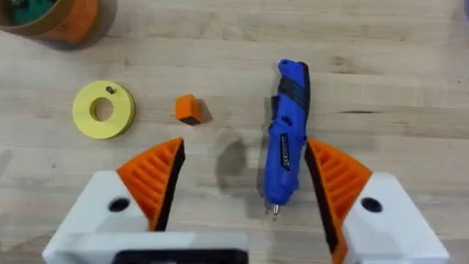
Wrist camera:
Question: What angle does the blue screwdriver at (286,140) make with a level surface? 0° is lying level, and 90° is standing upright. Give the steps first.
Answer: Ends: upper (299,60); lower (274,220)
Axis, lower to upper (right, down, forward): (0.18, -0.98, 0.08)
Up: (-0.02, -0.06, -1.00)
Result: 1°

